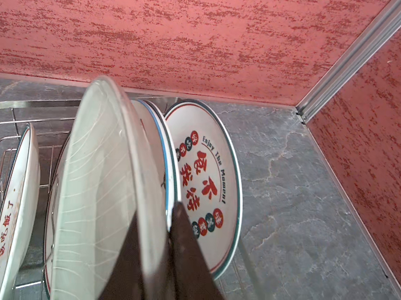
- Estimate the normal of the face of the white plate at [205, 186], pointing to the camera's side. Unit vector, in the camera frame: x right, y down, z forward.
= (-0.80, -0.01, -0.60)
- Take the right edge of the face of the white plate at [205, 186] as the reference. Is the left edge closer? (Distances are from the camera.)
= No.
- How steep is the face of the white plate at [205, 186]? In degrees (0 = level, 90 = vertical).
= 78°.
